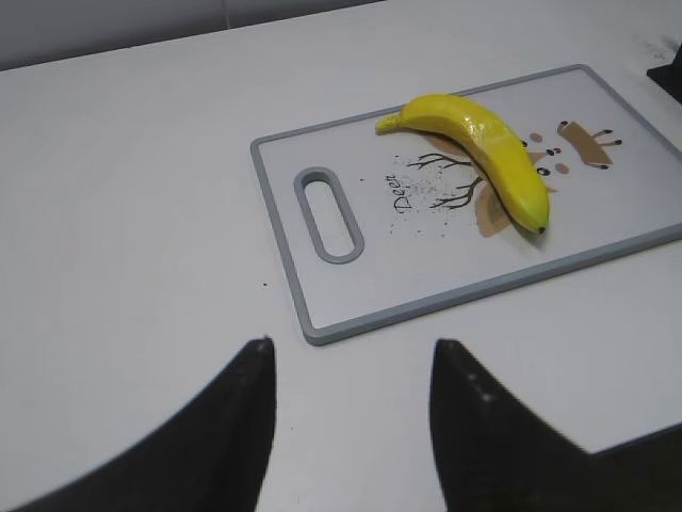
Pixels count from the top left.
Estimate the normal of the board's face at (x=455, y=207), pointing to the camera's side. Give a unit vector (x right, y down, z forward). x=-0.04, y=-0.59, z=-0.80
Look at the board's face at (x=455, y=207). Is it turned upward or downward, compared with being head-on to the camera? upward
